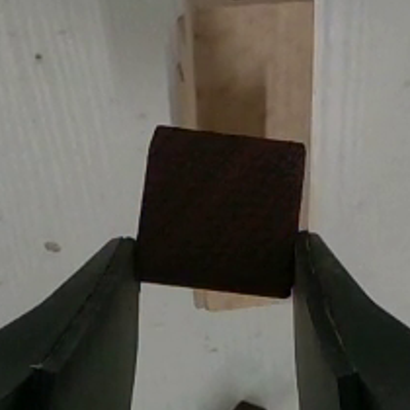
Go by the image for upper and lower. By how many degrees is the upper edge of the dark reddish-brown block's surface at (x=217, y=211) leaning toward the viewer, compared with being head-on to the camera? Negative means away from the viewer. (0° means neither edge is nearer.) -1
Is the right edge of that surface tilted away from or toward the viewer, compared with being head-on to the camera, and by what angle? 0°.
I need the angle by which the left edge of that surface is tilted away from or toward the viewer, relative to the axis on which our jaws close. 2° toward the viewer.
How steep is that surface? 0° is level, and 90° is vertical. 35°.
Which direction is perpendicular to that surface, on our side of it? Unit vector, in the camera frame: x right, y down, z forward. [-0.02, -0.03, -1.00]
